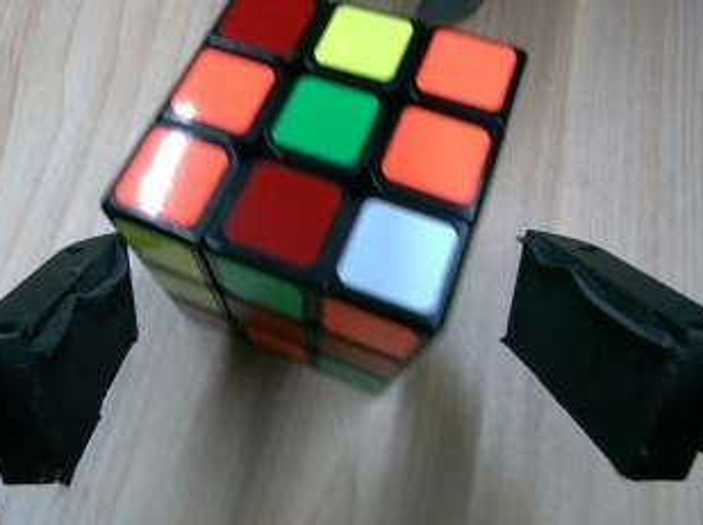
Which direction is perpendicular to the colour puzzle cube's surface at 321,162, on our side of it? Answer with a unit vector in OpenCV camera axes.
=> [0.09, -0.37, -0.92]
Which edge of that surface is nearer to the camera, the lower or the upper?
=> lower
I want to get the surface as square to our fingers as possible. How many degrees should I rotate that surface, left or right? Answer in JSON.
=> {"turn": "right", "degrees": 2}
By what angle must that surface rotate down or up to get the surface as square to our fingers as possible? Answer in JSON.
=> {"turn": "down", "degrees": 38}
